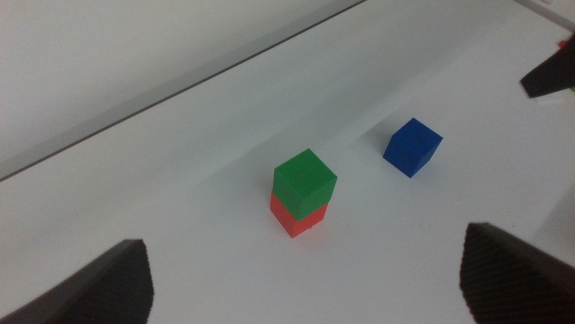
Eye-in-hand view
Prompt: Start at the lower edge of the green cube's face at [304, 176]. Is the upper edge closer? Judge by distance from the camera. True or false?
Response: False.

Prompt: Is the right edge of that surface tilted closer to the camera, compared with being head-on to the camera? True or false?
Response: False.

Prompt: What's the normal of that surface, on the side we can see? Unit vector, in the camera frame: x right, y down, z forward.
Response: x=0.11, y=-0.51, z=-0.85

